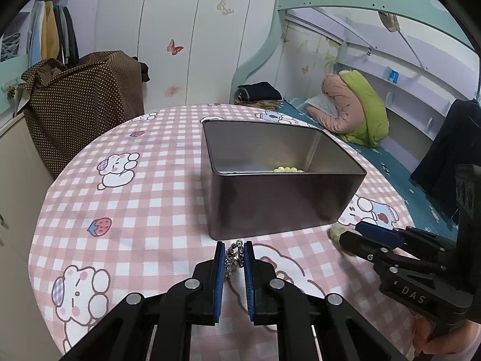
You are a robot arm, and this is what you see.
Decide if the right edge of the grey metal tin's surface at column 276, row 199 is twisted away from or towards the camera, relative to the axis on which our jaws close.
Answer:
Away from the camera.
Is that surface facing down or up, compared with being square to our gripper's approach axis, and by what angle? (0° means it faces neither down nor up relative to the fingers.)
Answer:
Down by 30 degrees.
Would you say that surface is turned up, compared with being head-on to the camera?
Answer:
No.
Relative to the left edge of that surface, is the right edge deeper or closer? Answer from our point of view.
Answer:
Deeper.
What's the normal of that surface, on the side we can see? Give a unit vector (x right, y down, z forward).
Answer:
x=0.23, y=0.62, z=-0.75
